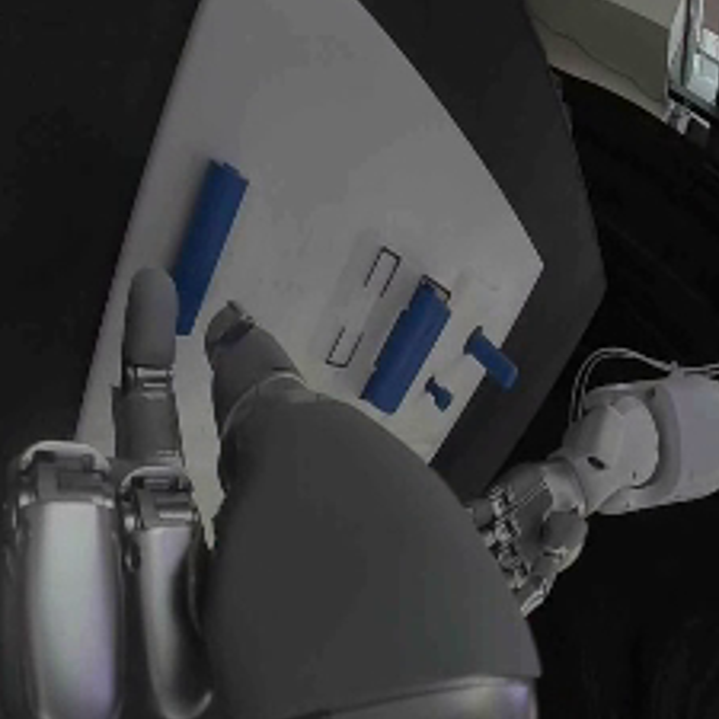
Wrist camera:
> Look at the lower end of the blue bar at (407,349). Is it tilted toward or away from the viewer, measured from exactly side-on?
away
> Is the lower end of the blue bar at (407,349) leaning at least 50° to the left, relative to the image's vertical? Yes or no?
no
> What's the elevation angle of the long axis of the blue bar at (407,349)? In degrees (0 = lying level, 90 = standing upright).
4°
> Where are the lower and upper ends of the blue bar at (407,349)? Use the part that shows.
(374,406) and (440,290)
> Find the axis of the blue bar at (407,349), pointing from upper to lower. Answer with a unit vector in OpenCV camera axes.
(-0.54, 0.79, 0.30)
